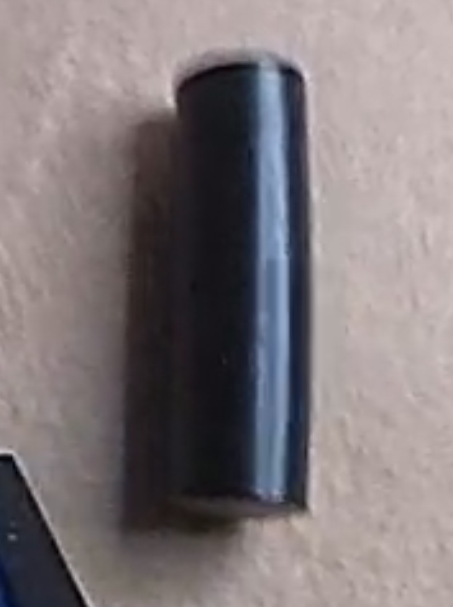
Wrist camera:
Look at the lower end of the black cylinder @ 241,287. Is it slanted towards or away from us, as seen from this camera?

towards

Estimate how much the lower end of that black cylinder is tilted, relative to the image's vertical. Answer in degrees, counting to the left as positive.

0

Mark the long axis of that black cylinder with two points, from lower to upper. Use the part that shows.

237,517 and 236,57

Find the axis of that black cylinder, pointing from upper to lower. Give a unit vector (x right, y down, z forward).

[0.01, 0.97, -0.24]

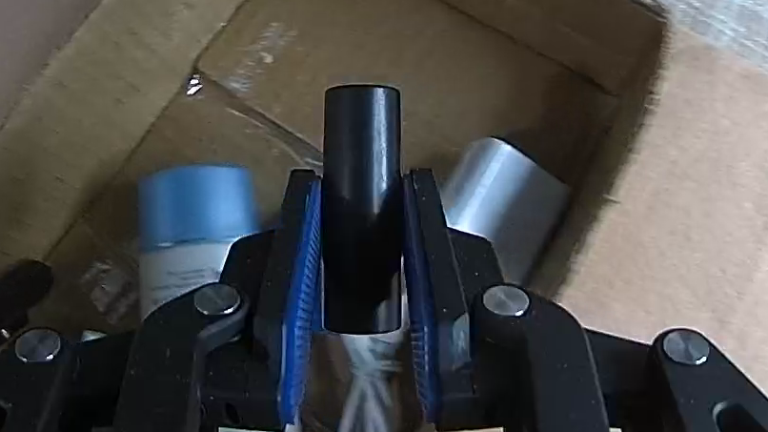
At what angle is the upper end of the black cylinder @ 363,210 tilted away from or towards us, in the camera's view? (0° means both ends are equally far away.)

2° towards

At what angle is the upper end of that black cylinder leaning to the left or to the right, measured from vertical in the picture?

2° left

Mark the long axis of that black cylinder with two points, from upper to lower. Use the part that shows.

359,85 and 367,334

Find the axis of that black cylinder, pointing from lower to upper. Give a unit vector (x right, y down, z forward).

[-0.04, -1.00, -0.04]

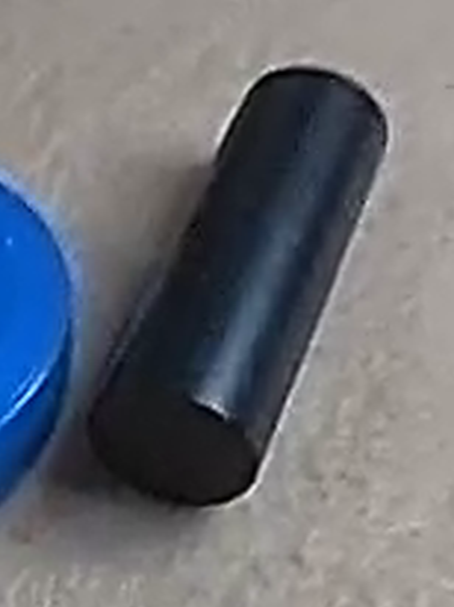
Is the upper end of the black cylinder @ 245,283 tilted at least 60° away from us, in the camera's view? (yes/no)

no

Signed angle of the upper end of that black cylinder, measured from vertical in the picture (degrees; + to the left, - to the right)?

-23

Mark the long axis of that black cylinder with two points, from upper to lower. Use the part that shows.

337,74 and 156,495

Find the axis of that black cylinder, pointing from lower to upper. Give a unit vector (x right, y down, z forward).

[0.29, -0.70, 0.65]

